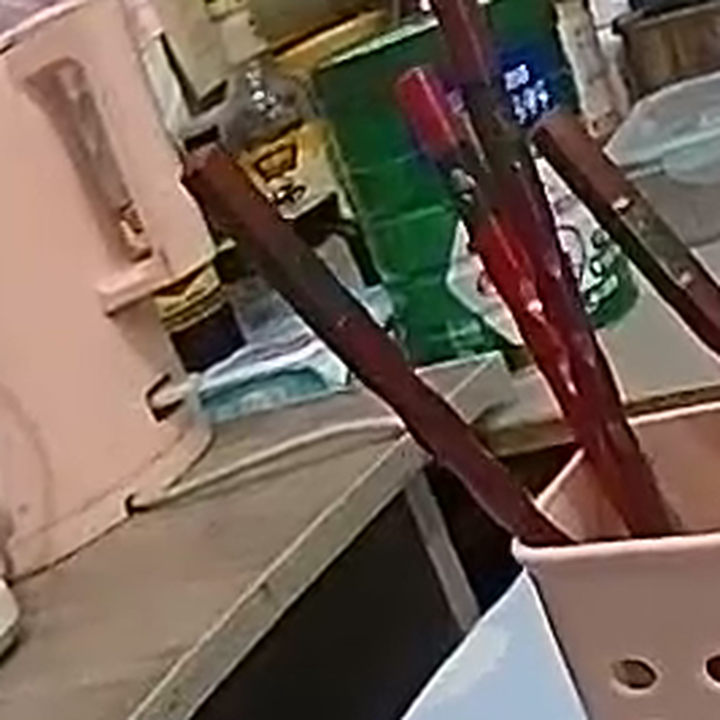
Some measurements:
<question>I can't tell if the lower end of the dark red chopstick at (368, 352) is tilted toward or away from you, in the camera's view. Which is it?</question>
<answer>away</answer>
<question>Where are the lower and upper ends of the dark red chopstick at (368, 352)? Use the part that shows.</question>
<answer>(554, 548) and (190, 154)</answer>
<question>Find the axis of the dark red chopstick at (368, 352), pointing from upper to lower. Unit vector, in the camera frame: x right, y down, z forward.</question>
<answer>x=0.67, y=0.68, z=0.31</answer>
